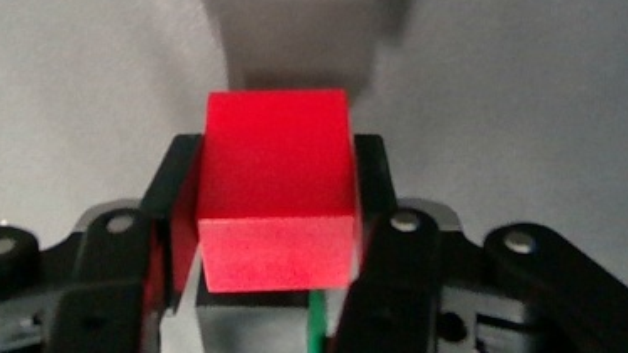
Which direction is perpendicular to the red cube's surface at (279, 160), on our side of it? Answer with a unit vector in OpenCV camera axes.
[0.02, -0.47, -0.88]
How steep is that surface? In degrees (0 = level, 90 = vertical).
80°.
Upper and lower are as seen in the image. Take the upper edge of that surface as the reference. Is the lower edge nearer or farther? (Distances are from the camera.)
Nearer.
